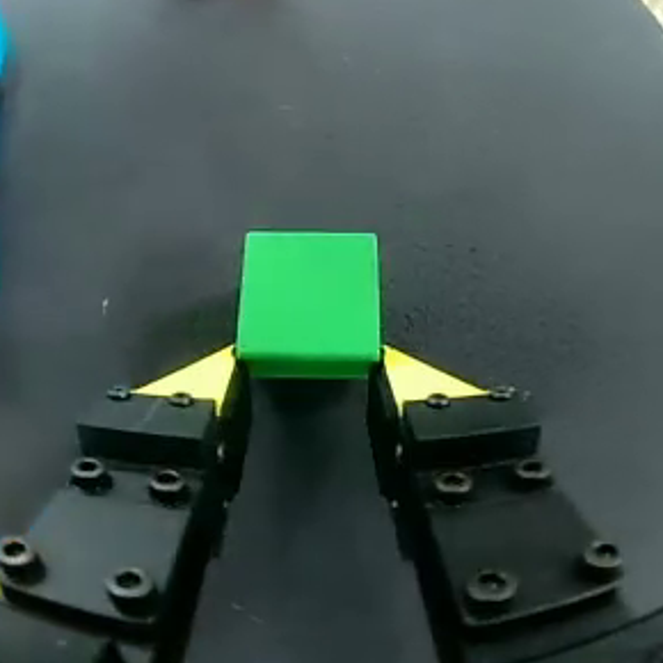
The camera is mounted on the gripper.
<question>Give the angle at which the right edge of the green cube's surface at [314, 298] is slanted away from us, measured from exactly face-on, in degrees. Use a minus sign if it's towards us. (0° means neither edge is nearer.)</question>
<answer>-2</answer>
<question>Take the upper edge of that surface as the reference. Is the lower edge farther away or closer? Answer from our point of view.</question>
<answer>Closer</answer>
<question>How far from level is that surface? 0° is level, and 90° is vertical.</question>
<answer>6 deg</answer>
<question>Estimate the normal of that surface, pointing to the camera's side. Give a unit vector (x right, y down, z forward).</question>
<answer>x=0.00, y=-0.23, z=-0.97</answer>
